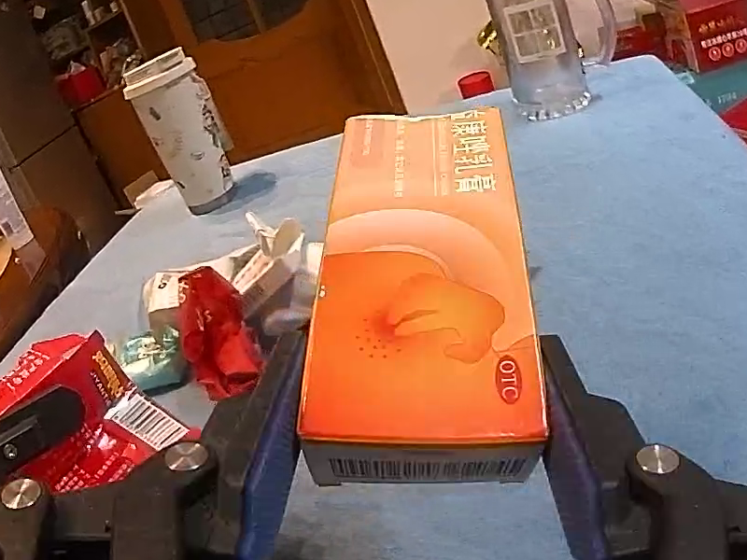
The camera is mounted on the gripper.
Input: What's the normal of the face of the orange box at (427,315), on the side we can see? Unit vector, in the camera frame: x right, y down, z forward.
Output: x=-0.09, y=-0.62, z=-0.78
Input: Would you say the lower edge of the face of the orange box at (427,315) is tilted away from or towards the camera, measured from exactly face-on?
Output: towards
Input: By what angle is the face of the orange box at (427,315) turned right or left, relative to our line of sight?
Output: left by 1 degree
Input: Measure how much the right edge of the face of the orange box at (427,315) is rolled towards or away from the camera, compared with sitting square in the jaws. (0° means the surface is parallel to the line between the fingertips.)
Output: towards by 2 degrees
